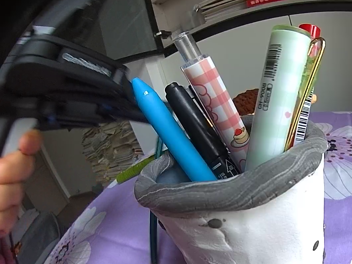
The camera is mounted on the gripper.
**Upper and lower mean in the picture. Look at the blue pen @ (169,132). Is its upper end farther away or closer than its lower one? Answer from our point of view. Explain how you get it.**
Ends: upper (133,78); lower (208,185)
Axis, lower to upper (right, down, forward): (-0.58, -0.80, 0.18)
Result: farther away

